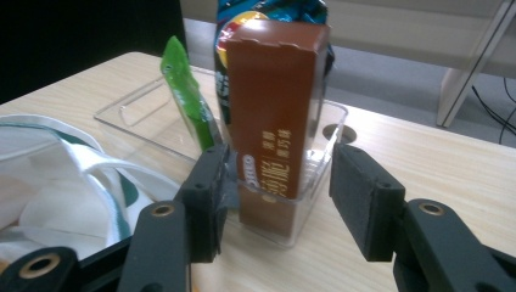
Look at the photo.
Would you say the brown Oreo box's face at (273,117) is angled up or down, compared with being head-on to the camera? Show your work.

Normal (right, down, forward): x=-0.33, y=0.61, z=-0.72
Result: Down.

